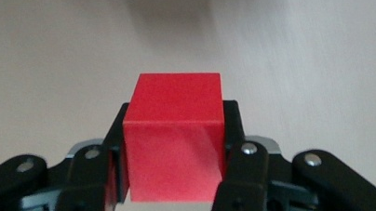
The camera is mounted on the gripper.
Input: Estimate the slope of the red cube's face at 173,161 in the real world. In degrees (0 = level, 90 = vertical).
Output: 4 degrees
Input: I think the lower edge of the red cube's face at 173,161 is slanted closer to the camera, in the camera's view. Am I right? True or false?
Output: false
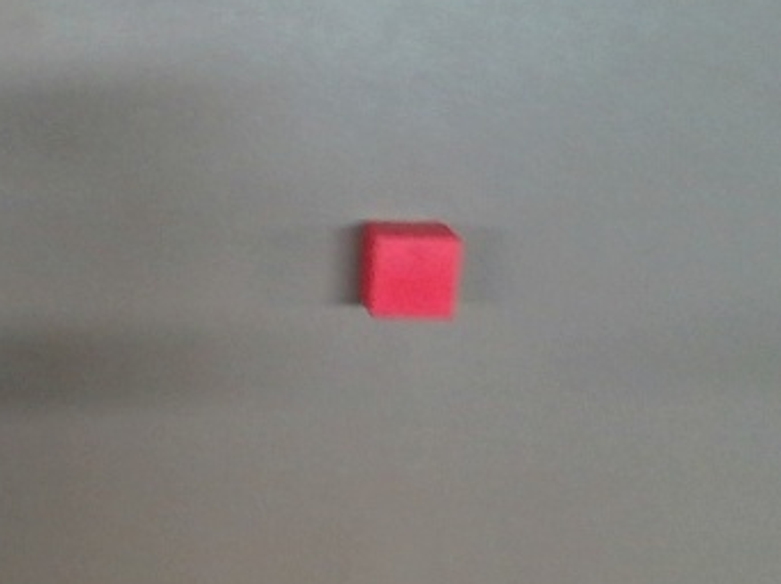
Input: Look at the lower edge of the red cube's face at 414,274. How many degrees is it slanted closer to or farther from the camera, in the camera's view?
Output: farther by 7 degrees
